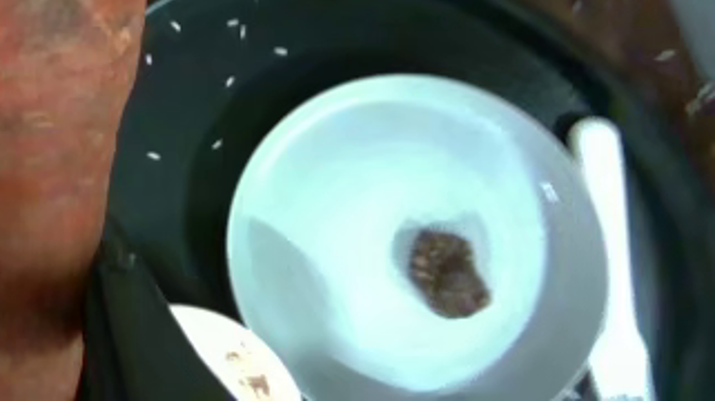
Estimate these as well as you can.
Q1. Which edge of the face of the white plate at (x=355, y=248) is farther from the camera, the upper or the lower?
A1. The lower edge.

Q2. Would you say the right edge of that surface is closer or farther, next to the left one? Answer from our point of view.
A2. Farther.

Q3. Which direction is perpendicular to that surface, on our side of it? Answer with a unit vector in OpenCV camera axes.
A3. x=0.29, y=0.15, z=-0.95

